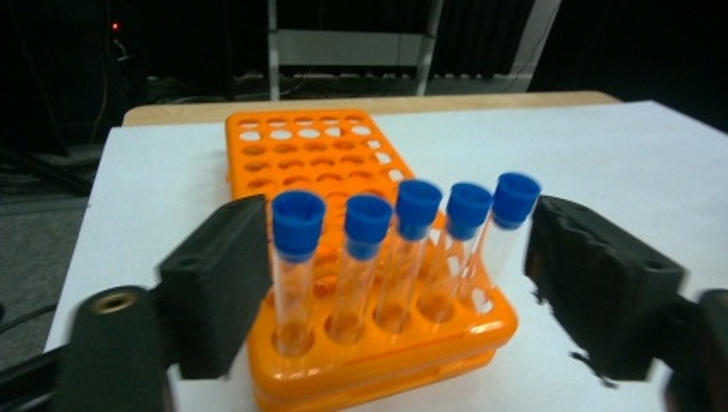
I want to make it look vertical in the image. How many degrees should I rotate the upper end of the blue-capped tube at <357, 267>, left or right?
turn it left by 12 degrees

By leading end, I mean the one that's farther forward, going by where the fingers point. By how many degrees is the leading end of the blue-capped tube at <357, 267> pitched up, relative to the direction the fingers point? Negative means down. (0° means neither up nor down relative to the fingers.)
-71

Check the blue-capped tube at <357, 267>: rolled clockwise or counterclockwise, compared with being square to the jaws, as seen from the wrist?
clockwise

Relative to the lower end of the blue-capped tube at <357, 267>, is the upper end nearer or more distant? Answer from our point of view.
nearer

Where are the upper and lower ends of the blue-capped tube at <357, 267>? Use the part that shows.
<373, 196> and <341, 342>

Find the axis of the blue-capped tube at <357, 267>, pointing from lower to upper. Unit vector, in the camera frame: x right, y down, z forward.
[0.16, -0.79, -0.58]

